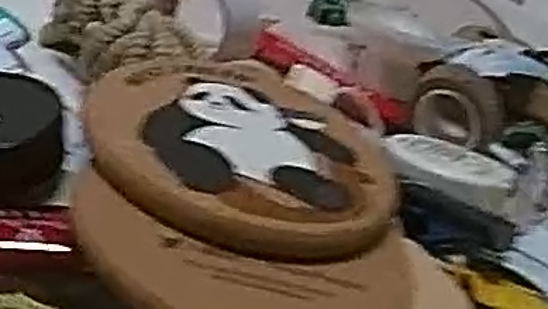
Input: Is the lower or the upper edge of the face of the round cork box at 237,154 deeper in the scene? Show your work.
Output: Normal (right, down, forward): [0.28, -0.85, -0.45]
Result: Upper.
